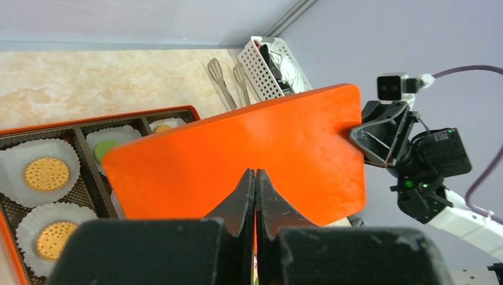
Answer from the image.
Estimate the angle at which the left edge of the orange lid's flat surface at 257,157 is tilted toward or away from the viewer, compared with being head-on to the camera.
Toward the viewer by 20 degrees.

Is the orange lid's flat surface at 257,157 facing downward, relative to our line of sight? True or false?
True.

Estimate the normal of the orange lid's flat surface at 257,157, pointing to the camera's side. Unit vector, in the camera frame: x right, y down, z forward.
[0.31, 0.26, -0.92]

